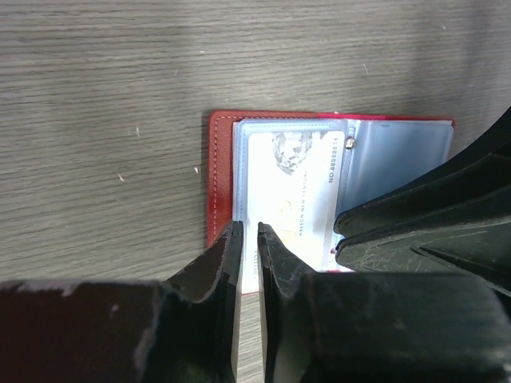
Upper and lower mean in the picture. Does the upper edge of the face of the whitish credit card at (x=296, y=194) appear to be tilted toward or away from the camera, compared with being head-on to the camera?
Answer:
Toward.
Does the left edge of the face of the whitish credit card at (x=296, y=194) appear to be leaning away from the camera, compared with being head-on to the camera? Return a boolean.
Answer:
False
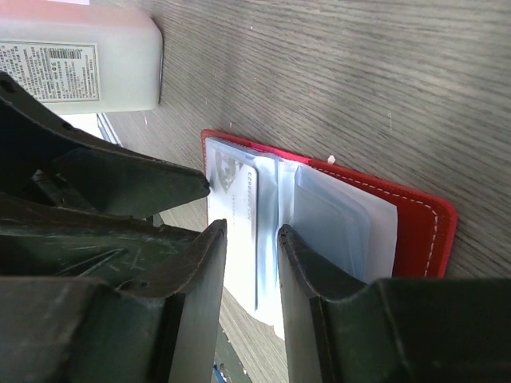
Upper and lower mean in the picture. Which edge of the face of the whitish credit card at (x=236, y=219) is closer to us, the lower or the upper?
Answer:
Upper.
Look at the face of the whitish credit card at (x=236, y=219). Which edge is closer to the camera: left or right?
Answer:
Right.
